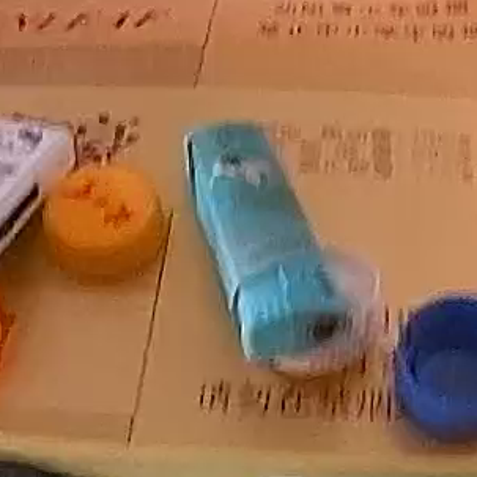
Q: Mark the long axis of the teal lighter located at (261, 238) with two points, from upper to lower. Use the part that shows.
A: (213, 119) and (307, 357)
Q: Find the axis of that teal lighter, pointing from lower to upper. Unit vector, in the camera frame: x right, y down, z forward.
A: (-0.21, -0.57, 0.80)
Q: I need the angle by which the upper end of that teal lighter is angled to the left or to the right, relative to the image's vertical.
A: Left by 22°.
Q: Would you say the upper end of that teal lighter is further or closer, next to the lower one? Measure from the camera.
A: Further.
